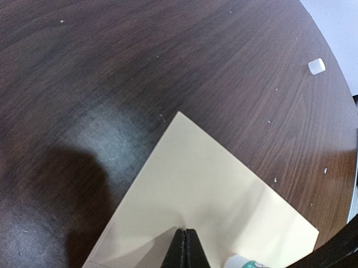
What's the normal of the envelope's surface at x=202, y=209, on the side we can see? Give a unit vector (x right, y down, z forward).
x=0.43, y=-0.18, z=-0.88
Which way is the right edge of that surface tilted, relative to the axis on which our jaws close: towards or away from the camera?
away
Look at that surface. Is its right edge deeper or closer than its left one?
deeper
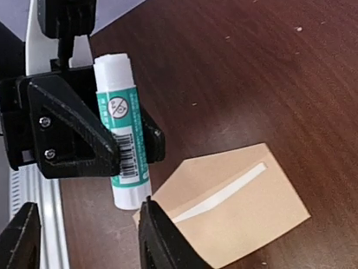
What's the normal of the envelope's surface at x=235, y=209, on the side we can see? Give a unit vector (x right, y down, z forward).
x=-0.32, y=-0.44, z=-0.84
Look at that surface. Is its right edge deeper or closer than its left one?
closer
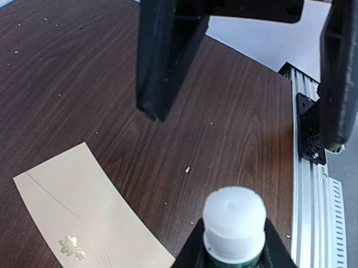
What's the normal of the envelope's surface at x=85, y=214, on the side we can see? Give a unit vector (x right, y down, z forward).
x=0.28, y=-0.54, z=-0.79
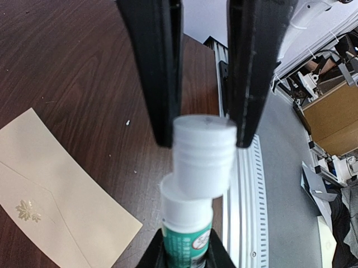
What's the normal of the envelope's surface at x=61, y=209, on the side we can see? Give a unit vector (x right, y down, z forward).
x=0.51, y=-0.44, z=-0.74
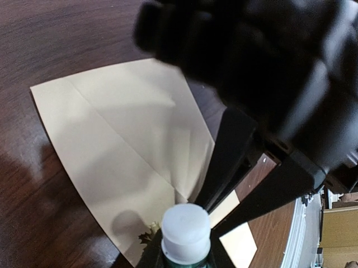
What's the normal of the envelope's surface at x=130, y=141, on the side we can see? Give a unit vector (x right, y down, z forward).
x=0.68, y=-0.22, z=-0.70
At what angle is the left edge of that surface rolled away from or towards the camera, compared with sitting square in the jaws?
towards by 45 deg
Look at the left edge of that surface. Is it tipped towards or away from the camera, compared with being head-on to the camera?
towards
